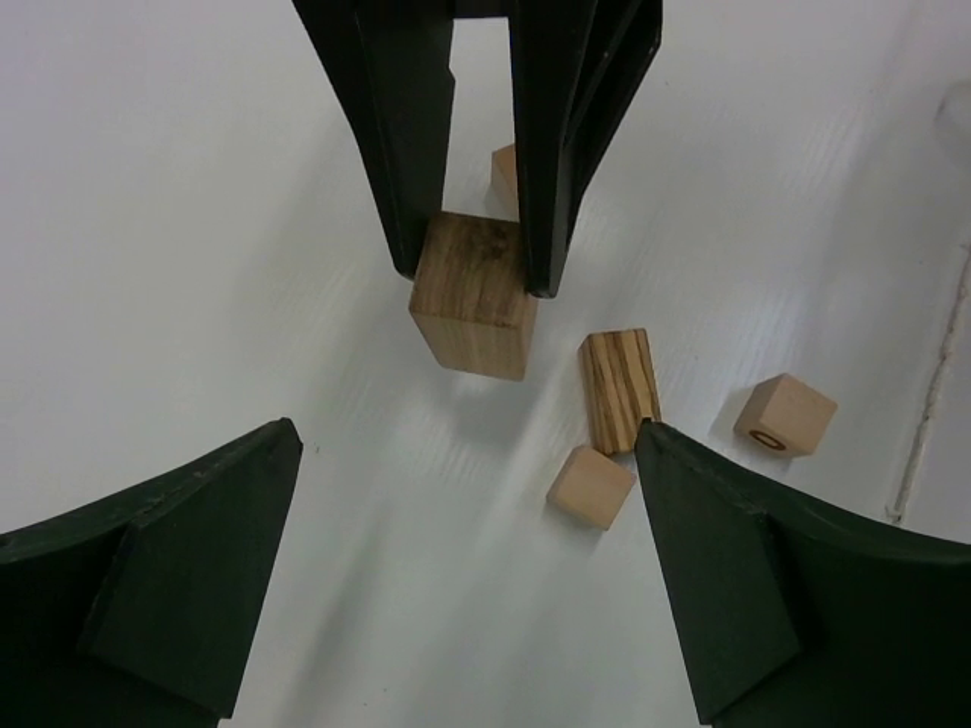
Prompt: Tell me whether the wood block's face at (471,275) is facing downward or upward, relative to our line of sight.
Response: Up

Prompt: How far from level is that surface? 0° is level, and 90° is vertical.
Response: 5 degrees

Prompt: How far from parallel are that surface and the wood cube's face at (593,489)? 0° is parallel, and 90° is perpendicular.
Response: 5 degrees

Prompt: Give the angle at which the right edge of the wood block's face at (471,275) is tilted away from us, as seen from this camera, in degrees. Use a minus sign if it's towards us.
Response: -6

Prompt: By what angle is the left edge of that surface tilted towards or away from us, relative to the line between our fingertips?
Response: 4 degrees away

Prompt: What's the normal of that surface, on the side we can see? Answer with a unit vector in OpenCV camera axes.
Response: [-0.08, -0.23, -0.97]

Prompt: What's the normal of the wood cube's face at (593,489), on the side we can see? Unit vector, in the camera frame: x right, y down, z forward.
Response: [0.01, -0.24, -0.97]

